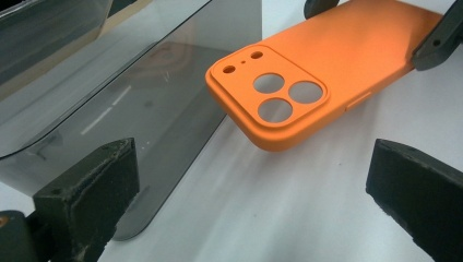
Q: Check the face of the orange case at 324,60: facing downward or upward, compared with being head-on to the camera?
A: up
